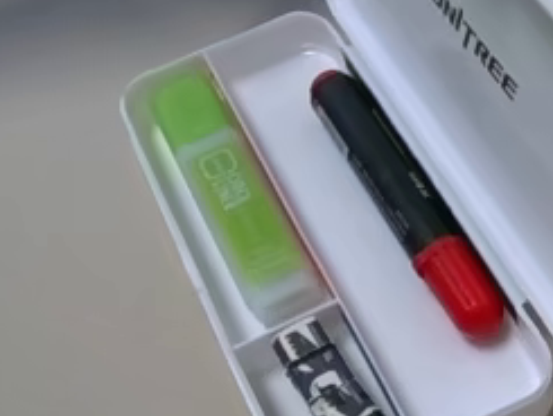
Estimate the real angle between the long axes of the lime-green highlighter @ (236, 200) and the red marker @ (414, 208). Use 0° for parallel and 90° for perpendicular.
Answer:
0 degrees
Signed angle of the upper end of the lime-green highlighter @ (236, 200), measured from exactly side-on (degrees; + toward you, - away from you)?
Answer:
-46
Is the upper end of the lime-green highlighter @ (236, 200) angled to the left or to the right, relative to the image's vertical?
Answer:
left
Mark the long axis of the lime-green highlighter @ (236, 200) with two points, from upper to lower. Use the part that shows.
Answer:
(173, 75) and (294, 316)
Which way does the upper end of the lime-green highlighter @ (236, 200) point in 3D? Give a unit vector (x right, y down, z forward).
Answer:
[-0.33, -0.64, 0.69]
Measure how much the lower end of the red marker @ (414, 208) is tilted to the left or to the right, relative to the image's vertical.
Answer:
right by 33 degrees
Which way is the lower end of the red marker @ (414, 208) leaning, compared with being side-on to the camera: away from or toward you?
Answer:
toward
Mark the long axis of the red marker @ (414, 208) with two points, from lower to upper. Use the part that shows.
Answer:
(496, 336) and (326, 71)
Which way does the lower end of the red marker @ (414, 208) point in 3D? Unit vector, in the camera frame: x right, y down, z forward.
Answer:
[0.34, 0.65, -0.69]
